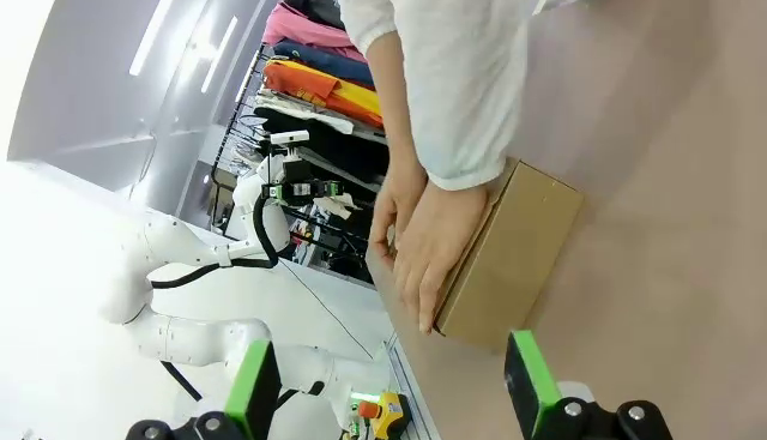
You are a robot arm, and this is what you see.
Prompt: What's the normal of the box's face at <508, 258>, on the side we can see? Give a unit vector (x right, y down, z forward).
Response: [0.18, 0.25, -0.95]

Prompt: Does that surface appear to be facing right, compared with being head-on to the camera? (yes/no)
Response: yes

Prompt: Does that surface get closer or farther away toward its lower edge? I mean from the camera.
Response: farther away

